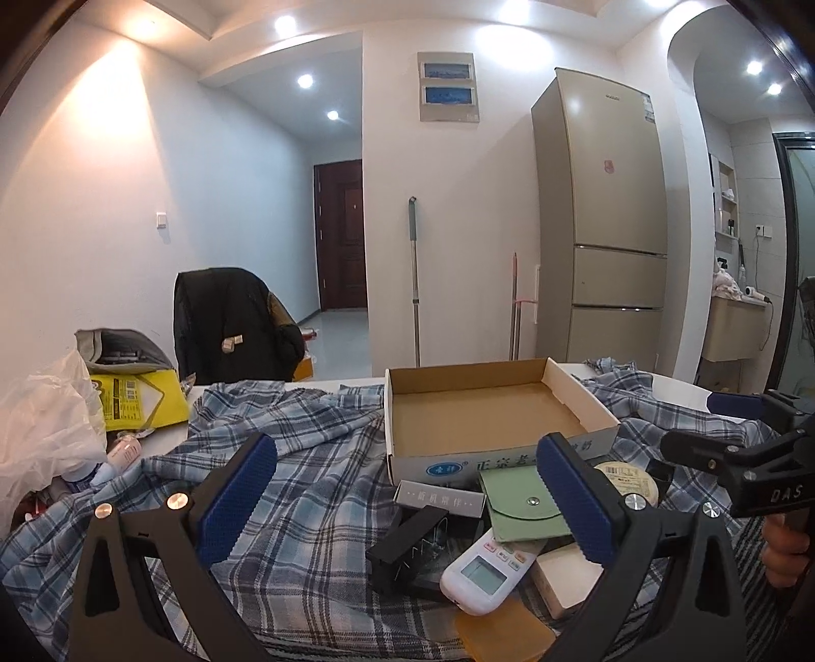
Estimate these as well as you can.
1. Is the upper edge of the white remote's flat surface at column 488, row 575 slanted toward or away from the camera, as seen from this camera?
Away from the camera.
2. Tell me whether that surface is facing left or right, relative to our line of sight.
Right.
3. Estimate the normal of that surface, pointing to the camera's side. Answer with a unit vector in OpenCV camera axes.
(0.28, -0.92, -0.29)
